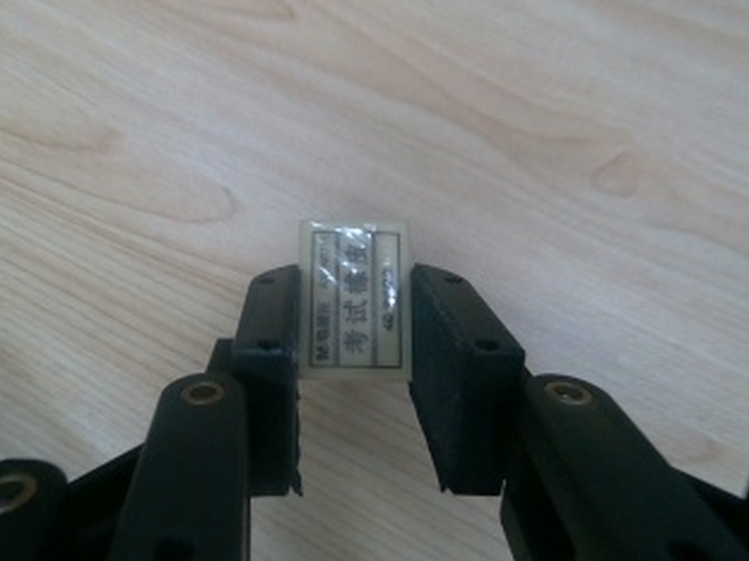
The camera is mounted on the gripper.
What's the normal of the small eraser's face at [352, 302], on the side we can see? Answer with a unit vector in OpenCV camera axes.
x=0.15, y=-0.26, z=-0.96
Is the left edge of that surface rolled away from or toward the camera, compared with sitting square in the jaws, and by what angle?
0°
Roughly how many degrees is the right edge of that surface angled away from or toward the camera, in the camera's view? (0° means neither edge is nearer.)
Away by 6°
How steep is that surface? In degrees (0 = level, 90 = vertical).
2°
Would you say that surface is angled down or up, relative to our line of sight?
Up
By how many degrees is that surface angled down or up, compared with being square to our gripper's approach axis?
Up by 32°
